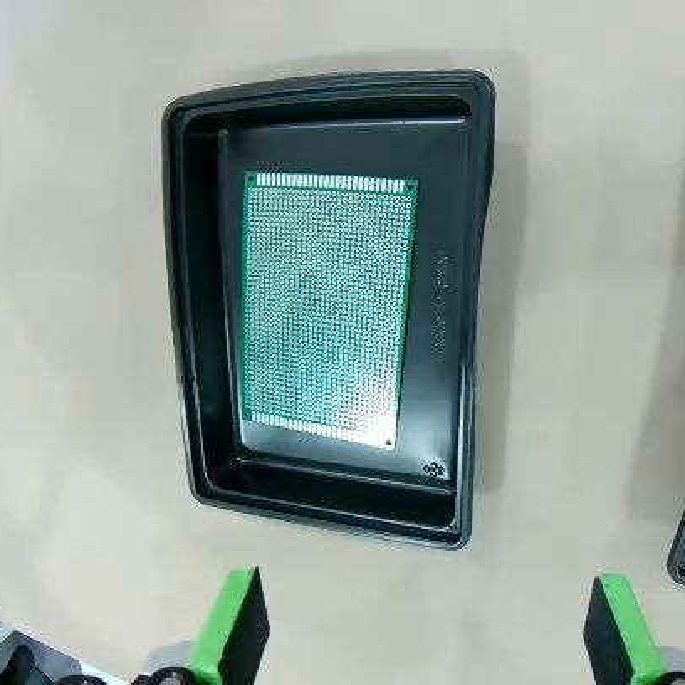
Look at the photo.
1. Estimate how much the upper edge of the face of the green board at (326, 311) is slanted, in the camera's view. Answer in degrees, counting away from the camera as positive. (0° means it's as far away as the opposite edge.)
-11
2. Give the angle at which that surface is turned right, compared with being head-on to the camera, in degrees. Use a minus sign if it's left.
-23
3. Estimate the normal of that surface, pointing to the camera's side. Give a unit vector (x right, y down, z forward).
(-0.36, 0.22, -0.91)
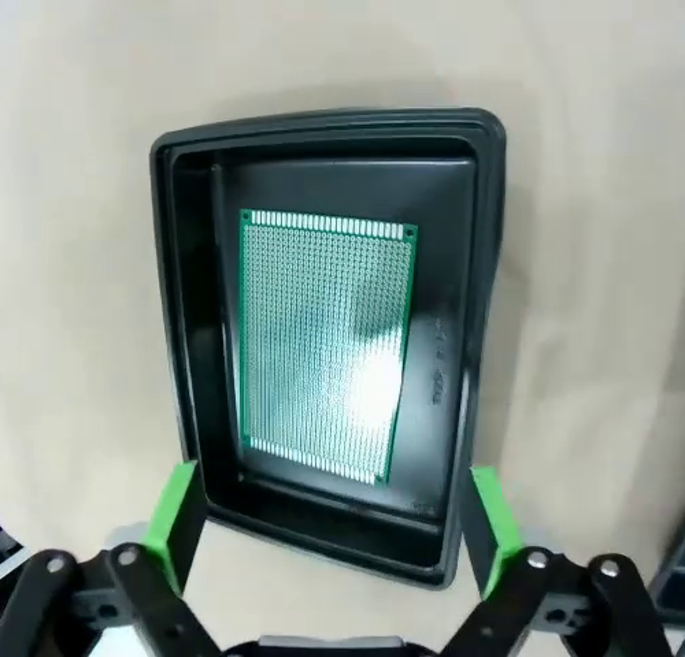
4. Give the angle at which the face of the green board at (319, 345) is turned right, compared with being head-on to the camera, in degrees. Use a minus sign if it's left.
-26
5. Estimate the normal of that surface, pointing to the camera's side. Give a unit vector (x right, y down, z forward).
(-0.38, 0.28, -0.88)
